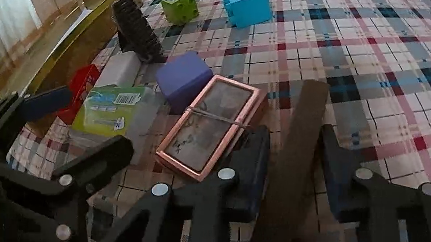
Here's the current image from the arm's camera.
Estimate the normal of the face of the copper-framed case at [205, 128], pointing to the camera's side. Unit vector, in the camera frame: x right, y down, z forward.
(-0.27, -0.56, -0.78)
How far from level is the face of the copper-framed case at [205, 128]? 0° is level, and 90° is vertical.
2°
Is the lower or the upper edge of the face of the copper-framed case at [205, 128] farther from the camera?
Upper
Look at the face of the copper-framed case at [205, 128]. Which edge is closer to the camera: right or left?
Right
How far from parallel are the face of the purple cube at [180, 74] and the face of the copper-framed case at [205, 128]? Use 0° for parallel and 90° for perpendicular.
2°
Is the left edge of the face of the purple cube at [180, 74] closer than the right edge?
No
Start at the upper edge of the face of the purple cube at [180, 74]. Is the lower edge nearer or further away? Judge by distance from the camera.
Nearer
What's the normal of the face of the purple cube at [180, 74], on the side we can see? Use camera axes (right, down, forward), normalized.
(-0.30, -0.55, -0.78)
